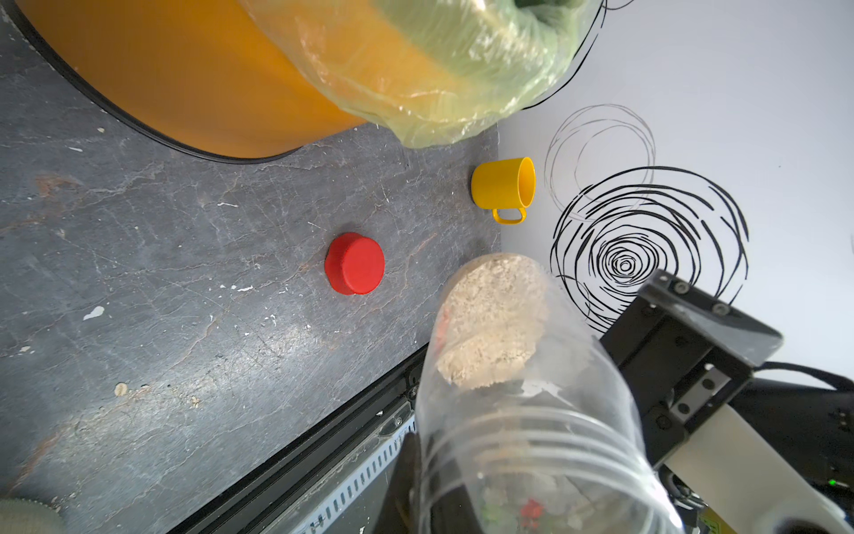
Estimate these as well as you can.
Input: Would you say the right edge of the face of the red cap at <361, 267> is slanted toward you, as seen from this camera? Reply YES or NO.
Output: NO
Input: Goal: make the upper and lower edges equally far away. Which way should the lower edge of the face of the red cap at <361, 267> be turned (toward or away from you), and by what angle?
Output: turn it toward me by 7 degrees
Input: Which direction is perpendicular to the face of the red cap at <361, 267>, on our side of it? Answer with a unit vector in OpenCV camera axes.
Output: x=0.76, y=0.10, z=-0.64
